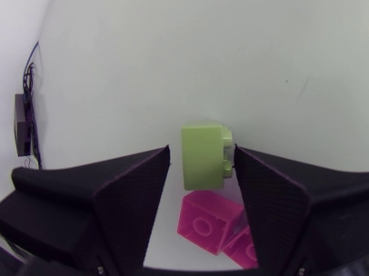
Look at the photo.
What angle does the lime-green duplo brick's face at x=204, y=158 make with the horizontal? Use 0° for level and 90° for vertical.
32 degrees.

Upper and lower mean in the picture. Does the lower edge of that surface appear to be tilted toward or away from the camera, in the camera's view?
Away.

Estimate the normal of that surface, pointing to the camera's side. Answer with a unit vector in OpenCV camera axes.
x=-0.11, y=0.20, z=-0.97

